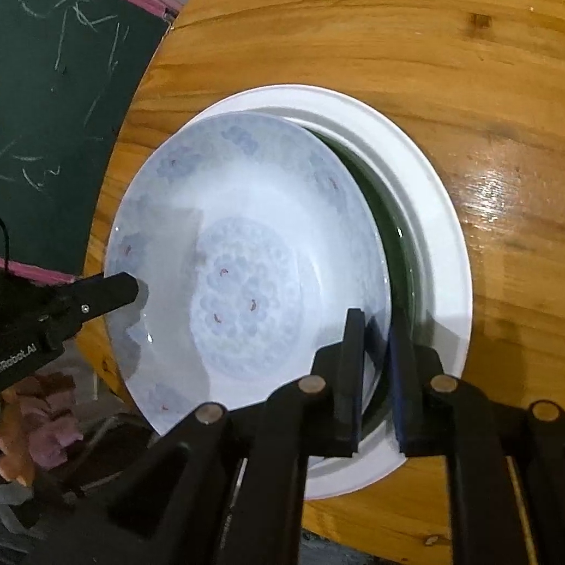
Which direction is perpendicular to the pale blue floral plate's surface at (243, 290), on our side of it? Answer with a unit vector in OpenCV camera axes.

[-0.50, 0.05, -0.86]

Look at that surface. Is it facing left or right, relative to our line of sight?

Left

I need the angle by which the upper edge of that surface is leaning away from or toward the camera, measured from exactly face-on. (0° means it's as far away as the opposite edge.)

Toward by 5 deg

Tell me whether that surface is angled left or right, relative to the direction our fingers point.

Left

